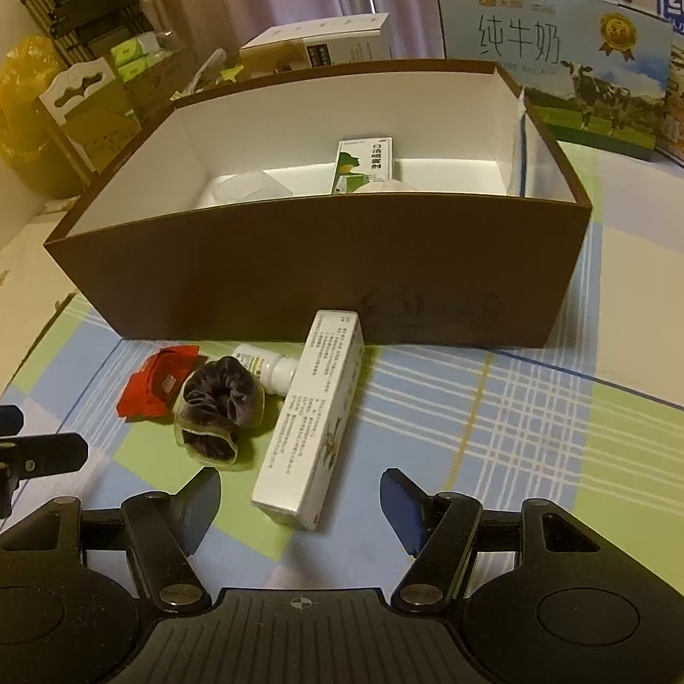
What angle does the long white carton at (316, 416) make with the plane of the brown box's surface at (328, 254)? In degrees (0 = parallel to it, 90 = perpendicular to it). 84 degrees
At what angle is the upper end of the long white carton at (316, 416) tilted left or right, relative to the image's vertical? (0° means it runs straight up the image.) 18 degrees right
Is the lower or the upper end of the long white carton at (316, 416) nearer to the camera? the lower end
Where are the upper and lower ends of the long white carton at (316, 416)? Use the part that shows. (348, 310) and (282, 521)
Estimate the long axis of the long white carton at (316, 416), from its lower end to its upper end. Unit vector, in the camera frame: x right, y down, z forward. x=0.24, y=-0.80, z=0.55
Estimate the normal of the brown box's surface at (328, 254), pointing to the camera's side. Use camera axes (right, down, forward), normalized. x=-0.14, y=0.81, z=-0.57
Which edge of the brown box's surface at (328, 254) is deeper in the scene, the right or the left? the left edge
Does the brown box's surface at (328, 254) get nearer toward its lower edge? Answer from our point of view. no
